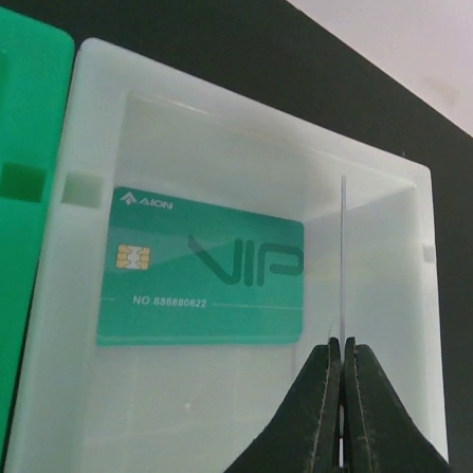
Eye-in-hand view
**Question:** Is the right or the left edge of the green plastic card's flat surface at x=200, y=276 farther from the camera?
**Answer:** Right.

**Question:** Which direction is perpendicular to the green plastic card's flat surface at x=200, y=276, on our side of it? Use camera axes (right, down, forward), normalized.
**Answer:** (0.44, -0.16, -0.88)

